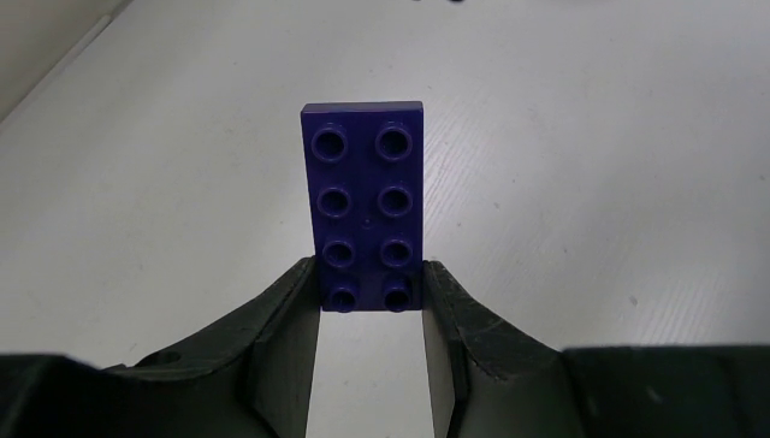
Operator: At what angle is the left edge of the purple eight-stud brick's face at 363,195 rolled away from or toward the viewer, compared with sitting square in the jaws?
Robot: toward by 3 degrees
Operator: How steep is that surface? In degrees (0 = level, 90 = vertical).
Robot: 47 degrees
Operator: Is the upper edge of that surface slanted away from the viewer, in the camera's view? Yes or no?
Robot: no
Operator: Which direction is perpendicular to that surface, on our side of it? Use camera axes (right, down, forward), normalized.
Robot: [0.04, 0.43, -0.90]
